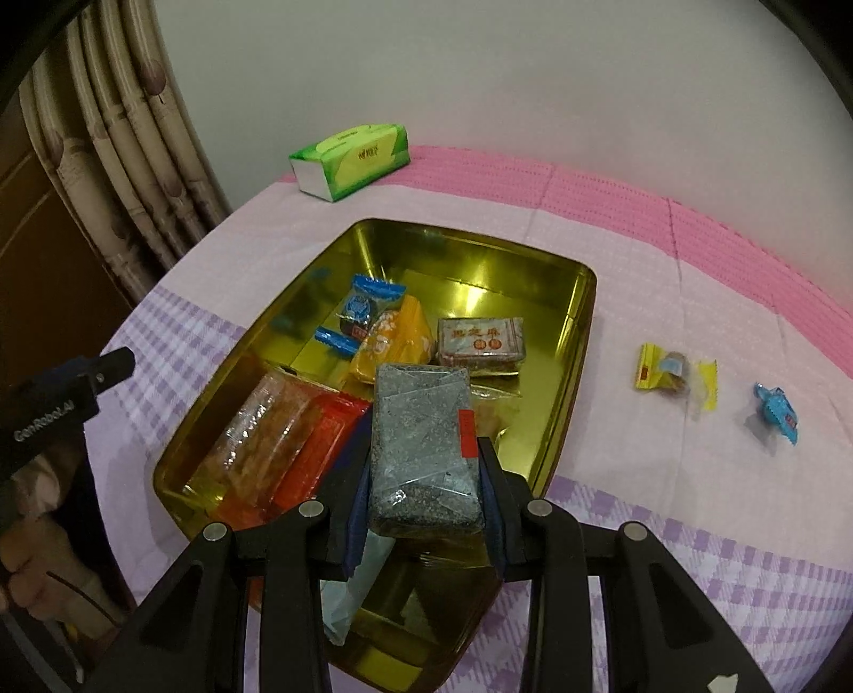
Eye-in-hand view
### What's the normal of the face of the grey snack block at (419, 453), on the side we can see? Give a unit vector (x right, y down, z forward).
(0.01, -0.65, -0.76)

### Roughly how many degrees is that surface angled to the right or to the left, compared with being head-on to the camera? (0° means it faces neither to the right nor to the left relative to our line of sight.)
0°

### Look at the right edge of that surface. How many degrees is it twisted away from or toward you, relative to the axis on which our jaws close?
0°

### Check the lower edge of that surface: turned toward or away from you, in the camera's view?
toward

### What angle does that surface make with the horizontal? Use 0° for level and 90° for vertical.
9°

